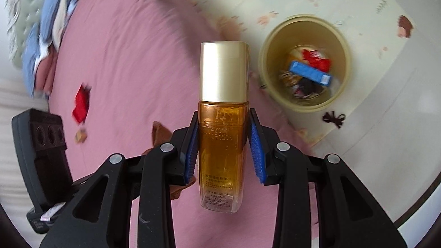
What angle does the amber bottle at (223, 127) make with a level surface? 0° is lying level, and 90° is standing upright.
5 degrees

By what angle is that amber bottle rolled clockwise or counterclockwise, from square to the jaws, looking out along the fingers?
clockwise by 3 degrees

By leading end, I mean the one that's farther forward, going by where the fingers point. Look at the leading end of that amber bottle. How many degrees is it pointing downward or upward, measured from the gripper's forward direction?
upward by 74 degrees

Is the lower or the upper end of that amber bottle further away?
the lower end

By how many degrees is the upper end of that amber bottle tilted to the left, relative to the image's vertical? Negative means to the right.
-3

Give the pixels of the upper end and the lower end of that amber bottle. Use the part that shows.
(227, 41) and (217, 212)

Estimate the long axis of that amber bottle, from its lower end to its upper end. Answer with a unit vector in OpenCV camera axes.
(0.05, -0.96, -0.27)

